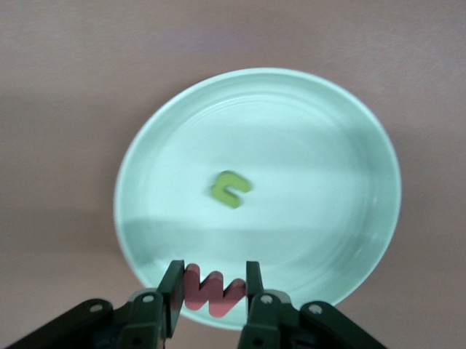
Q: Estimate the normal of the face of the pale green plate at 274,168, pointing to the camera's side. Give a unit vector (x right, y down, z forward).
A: [0.07, 0.32, -0.95]
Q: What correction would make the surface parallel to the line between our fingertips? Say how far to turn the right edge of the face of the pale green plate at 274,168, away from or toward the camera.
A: Turn it 4° toward the camera.
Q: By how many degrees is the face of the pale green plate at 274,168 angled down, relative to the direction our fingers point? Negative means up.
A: 12
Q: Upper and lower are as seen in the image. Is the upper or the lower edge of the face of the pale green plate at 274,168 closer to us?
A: Upper.
